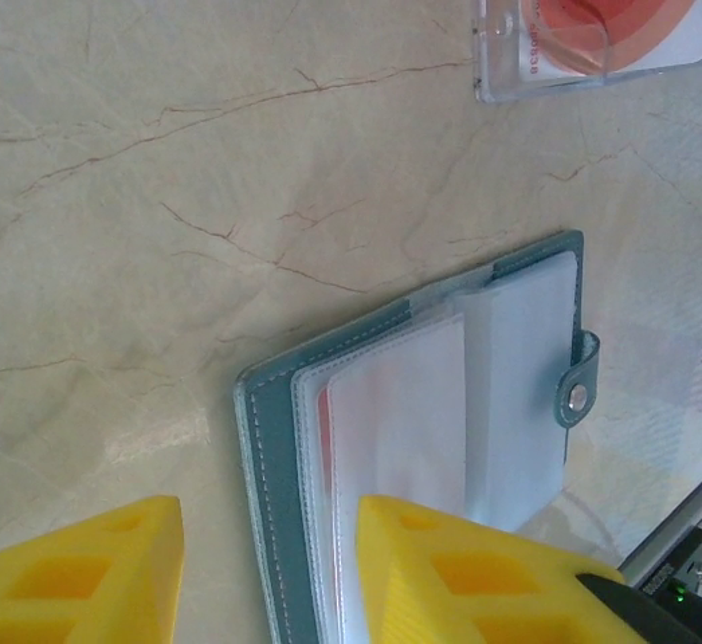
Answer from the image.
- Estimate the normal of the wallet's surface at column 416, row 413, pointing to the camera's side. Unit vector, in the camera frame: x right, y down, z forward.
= (0.69, 0.21, -0.69)
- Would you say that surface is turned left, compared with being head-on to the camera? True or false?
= False
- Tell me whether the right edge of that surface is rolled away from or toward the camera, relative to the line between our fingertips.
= Away
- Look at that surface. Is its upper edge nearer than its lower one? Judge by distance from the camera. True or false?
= True
